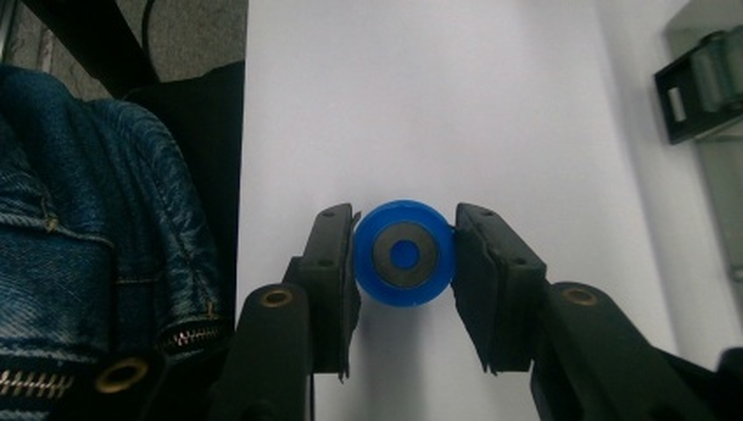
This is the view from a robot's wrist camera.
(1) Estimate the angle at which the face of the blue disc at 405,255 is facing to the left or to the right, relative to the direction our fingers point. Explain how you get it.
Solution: Normal (right, down, forward): (0.00, -0.01, -1.00)
Fingers: (-0.01, -0.29, 0.96)
Result: 0°.
